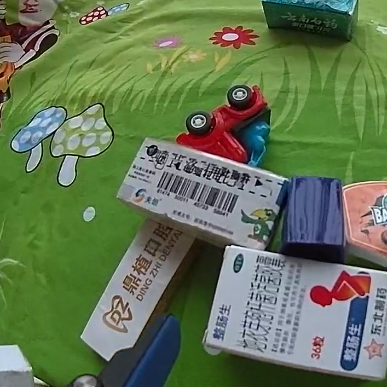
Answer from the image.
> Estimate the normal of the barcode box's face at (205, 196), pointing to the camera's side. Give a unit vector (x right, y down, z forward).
[-0.29, -0.34, -0.89]
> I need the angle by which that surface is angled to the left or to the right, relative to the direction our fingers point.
1° to the left
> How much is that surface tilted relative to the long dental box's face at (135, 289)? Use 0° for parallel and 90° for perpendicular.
7°
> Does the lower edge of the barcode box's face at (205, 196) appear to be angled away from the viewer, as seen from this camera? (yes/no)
No
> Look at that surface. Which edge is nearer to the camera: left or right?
The right edge
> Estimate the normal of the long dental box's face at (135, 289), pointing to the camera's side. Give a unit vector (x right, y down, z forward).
[-0.29, -0.46, -0.84]
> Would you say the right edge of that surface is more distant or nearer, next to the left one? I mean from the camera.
Nearer
